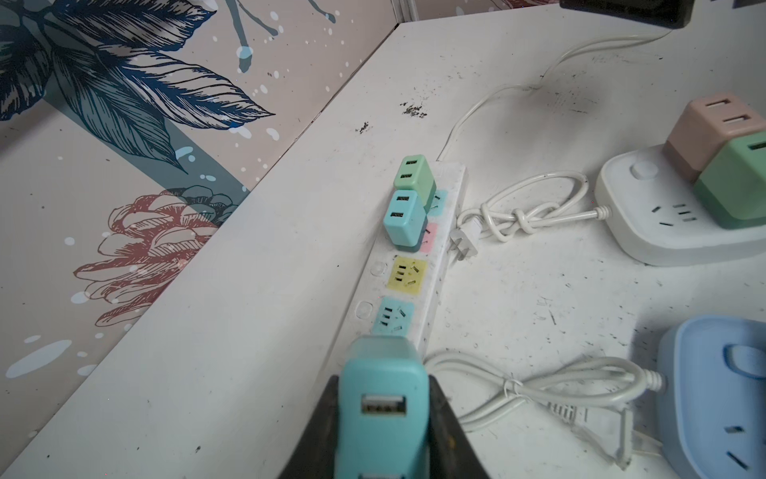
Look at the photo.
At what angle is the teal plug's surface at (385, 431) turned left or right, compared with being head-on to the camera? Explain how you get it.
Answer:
Normal (right, down, forward): (-0.01, -0.10, -0.99)
Result: 0°
